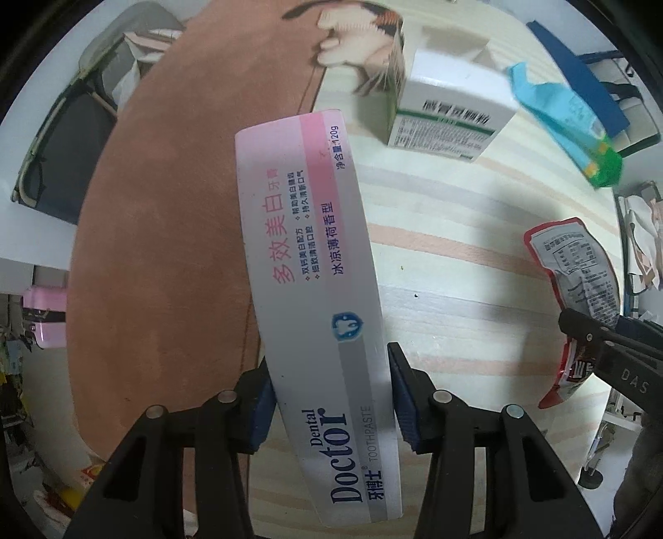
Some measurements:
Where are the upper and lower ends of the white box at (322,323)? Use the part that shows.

(290,115) and (362,526)

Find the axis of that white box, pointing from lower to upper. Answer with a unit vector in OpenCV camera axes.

(-0.16, -0.99, 0.01)

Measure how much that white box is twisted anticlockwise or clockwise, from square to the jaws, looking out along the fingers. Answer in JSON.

{"direction": "anticlockwise", "degrees": 10}

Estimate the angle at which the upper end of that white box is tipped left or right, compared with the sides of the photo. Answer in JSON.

{"direction": "left", "degrees": 10}

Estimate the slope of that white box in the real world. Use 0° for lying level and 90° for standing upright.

6°

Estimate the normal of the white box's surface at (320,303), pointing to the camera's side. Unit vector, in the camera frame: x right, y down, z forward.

(-0.05, -0.01, -1.00)

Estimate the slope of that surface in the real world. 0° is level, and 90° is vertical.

6°

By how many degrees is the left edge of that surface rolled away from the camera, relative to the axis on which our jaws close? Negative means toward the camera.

4

